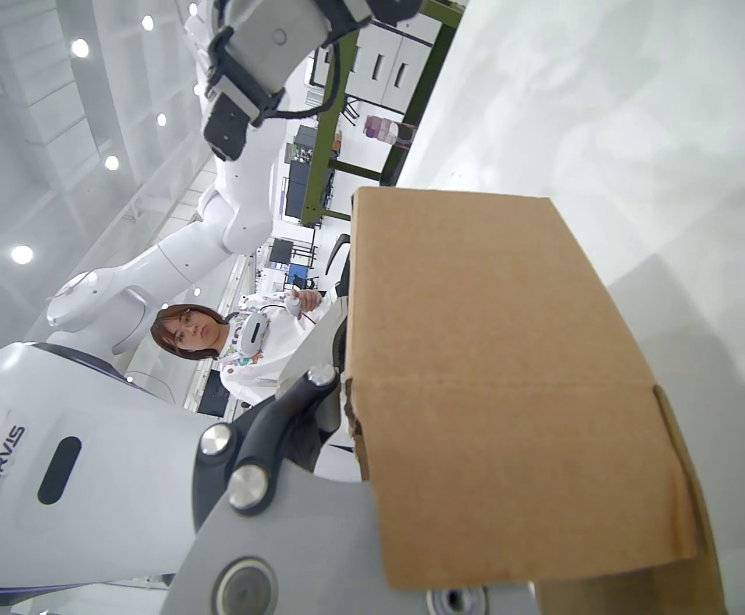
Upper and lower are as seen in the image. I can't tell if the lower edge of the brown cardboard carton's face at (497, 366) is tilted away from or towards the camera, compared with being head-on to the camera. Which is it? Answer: towards
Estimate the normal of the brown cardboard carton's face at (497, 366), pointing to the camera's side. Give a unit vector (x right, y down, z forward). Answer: x=0.06, y=-0.56, z=-0.83
